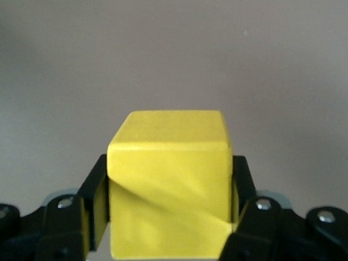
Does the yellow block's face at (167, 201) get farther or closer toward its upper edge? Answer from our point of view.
closer
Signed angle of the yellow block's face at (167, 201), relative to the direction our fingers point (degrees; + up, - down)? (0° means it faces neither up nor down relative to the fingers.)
5
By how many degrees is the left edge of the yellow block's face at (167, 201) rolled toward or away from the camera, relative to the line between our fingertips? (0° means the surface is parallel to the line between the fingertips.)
0 degrees
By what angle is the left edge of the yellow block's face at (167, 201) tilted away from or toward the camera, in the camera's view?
away by 5 degrees
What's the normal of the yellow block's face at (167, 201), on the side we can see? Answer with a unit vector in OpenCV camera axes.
x=-0.06, y=0.26, z=-0.96
